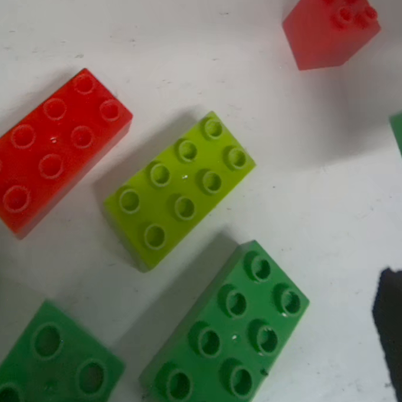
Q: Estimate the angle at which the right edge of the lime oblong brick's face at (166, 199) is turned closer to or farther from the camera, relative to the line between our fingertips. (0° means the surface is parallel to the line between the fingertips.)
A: 16 deg farther
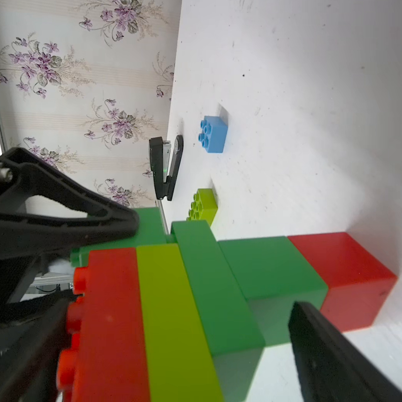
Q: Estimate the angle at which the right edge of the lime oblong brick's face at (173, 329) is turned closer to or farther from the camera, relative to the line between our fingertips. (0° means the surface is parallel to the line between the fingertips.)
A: 5 deg farther
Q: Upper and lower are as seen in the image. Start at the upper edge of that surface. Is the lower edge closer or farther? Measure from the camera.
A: closer
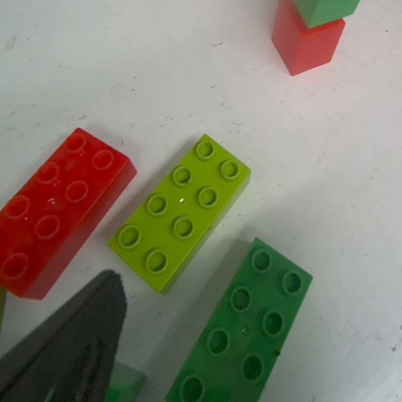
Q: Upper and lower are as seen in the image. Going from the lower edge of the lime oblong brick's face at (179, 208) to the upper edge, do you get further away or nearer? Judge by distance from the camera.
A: further away
